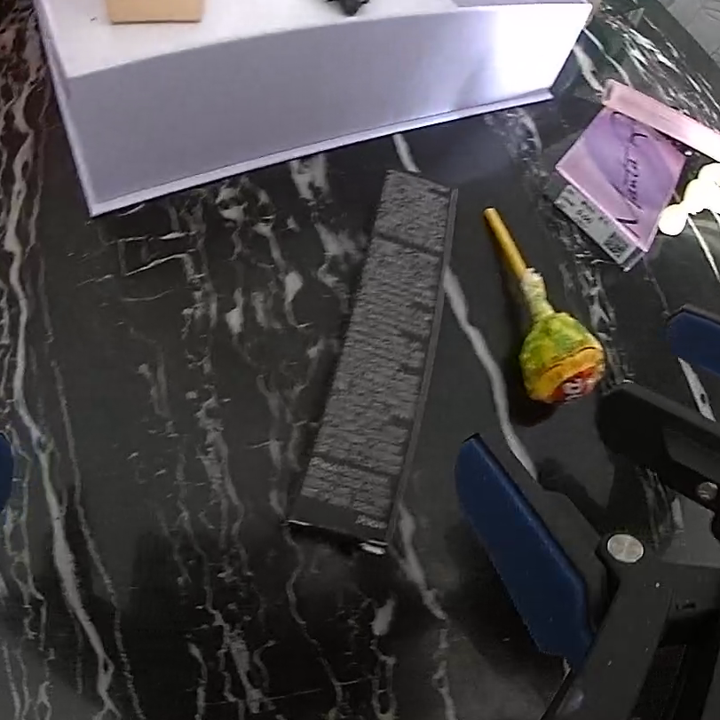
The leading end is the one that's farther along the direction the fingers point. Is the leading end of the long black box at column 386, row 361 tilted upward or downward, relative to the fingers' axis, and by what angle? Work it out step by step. Ends: upper column 423, row 175; lower column 335, row 543
Axis, lower to upper (right, down, forward): [0.23, -0.88, 0.42]
Fingers: [-0.24, -0.41, 0.88]
Result: 44° up
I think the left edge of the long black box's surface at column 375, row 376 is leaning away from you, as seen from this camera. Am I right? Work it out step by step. Normal (right, down, forward): [0.25, -0.36, -0.90]
Result: no
